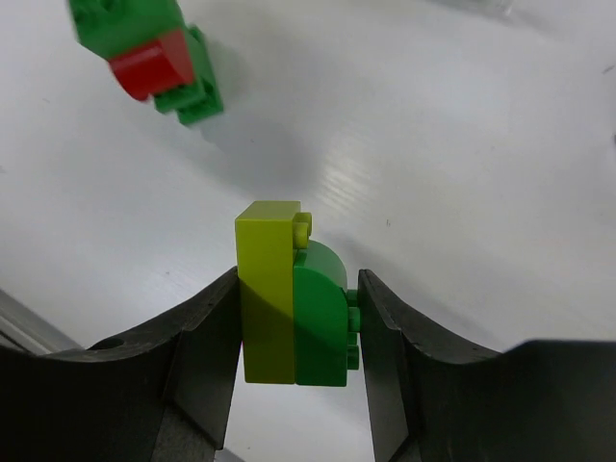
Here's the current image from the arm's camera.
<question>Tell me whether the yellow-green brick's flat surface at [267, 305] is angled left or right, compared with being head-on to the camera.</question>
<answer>Left</answer>
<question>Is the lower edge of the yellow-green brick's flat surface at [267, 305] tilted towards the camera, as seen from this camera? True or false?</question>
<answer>False</answer>
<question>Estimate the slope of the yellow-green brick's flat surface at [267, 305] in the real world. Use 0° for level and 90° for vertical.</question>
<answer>16°</answer>
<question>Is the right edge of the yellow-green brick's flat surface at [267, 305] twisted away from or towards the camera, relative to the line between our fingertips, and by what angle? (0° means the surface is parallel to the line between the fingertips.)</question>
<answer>4° towards</answer>
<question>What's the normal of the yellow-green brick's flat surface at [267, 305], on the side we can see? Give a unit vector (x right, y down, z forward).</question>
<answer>x=-0.10, y=0.26, z=-0.96</answer>
